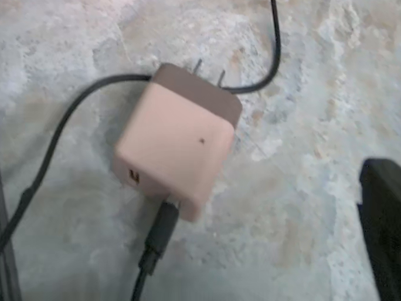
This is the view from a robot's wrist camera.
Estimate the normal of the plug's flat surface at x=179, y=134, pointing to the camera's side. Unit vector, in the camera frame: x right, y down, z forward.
(0.06, -0.34, -0.94)
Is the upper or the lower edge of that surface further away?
The upper edge.
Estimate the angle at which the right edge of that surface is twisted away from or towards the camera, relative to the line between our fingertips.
0 deg.
